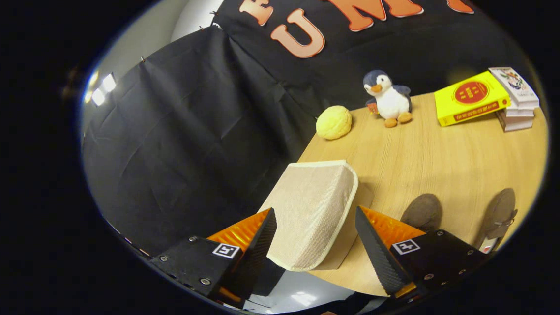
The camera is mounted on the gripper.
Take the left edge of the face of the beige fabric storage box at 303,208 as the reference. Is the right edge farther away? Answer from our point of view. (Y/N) N
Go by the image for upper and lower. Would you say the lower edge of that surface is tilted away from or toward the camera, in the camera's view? toward the camera
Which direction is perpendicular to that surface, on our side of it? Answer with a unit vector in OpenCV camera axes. (-0.72, -0.55, -0.42)
